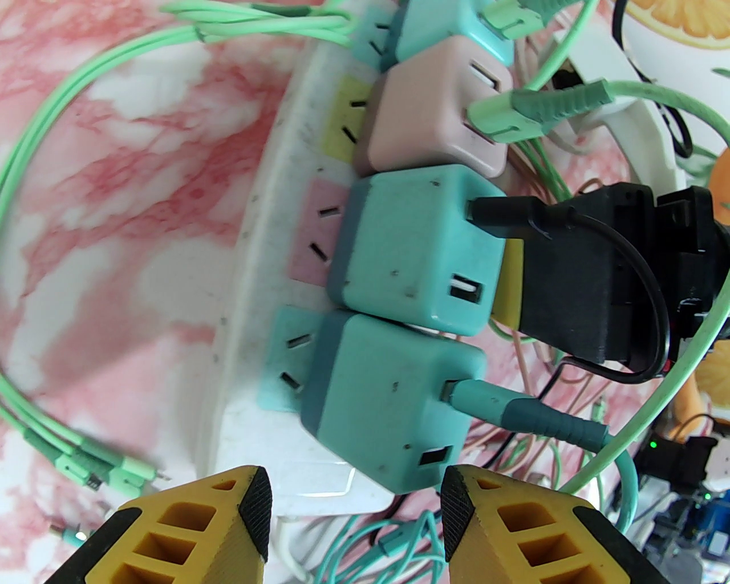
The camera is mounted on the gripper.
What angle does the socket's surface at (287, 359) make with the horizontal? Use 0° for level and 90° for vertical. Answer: 2 degrees.
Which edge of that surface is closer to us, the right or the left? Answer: The left edge.
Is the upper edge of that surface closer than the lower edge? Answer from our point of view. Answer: Yes.
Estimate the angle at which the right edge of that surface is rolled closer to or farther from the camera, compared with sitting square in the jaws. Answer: 23 degrees farther from the camera.
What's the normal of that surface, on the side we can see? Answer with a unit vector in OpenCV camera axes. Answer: x=0.46, y=0.08, z=-0.88
